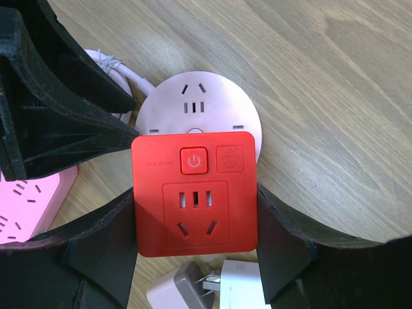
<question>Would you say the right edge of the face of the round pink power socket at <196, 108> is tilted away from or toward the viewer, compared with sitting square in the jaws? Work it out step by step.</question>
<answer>Normal (right, down, forward): [-0.20, 0.05, -0.98]
Line between the fingertips: [1.00, -0.01, -0.01]
Result: toward</answer>
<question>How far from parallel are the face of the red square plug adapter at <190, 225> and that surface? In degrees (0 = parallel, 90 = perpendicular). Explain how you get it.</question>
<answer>Normal (right, down, forward): [0.02, -0.01, -1.00]
Other normal: [-0.20, 0.05, -0.98]
Result: 13°</answer>
